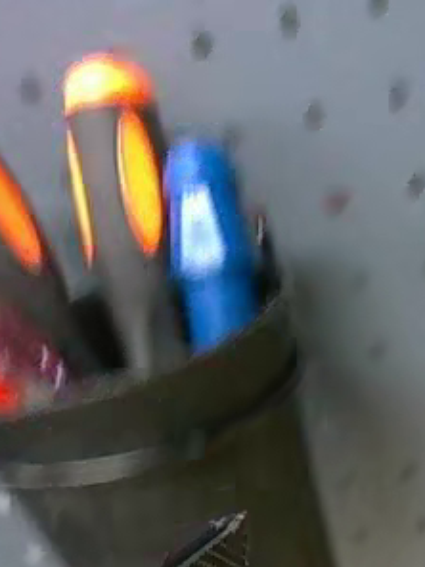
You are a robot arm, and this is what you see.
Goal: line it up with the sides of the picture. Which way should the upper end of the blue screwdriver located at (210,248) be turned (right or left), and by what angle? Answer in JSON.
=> {"turn": "right", "degrees": 7}
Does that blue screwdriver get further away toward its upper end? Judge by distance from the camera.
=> yes
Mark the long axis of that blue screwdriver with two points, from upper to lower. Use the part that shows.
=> (197,140) and (223,349)
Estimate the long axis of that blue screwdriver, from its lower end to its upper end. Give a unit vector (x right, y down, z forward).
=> (-0.09, -0.96, 0.27)
